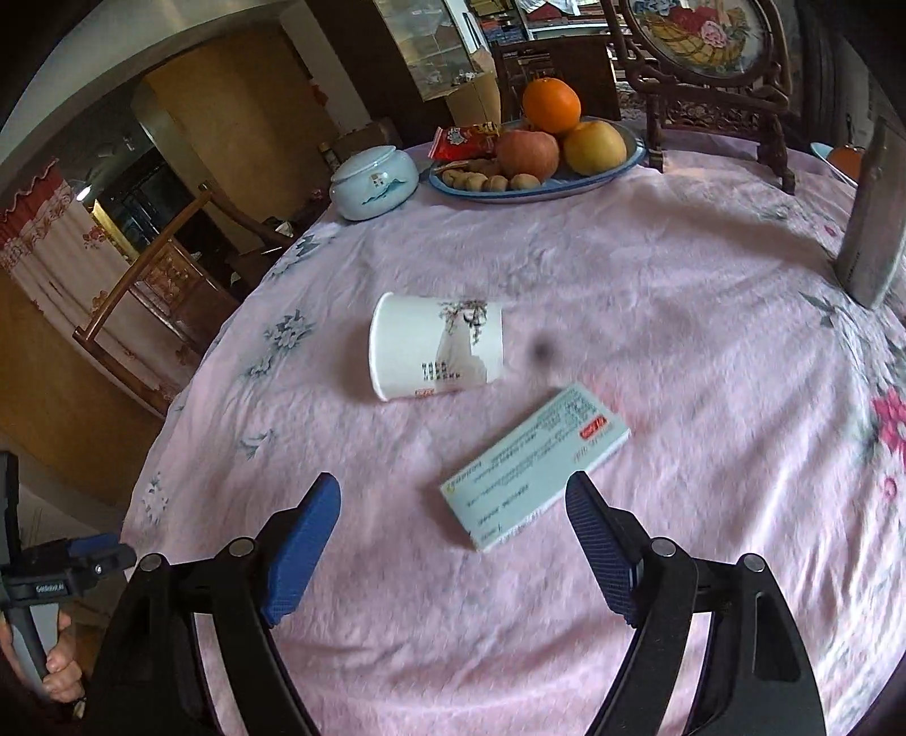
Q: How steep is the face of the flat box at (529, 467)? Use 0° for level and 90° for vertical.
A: 1 degree
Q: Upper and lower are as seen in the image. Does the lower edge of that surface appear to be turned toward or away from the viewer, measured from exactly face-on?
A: toward
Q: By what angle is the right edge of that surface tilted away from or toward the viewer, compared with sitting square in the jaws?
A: 20 degrees toward
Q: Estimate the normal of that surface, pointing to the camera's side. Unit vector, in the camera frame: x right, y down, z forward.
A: x=-0.34, y=-0.56, z=-0.76
